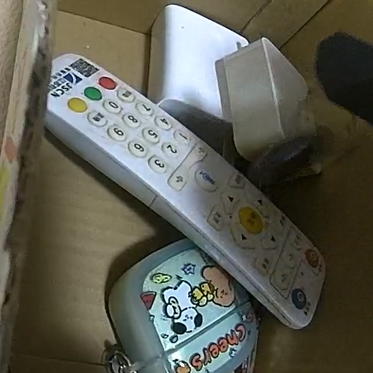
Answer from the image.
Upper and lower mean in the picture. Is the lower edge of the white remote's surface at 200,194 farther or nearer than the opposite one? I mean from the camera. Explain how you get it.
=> Normal (right, down, forward): x=0.46, y=-0.56, z=-0.69
Result: Nearer.
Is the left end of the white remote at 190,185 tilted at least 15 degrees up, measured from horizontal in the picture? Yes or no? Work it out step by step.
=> Ends: left 42,79; right 319,309
Result: Yes.
